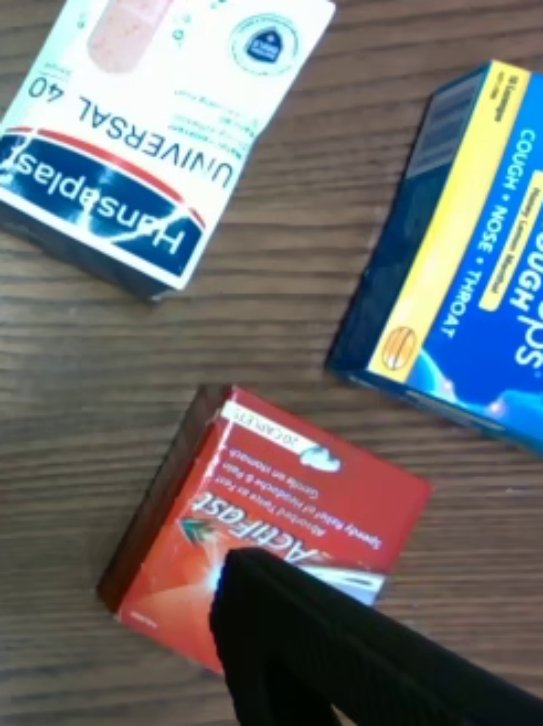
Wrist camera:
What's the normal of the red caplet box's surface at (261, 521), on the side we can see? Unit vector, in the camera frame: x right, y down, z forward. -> x=0.37, y=0.01, z=-0.93
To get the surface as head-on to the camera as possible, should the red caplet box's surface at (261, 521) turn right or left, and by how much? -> Turn it 21 degrees left
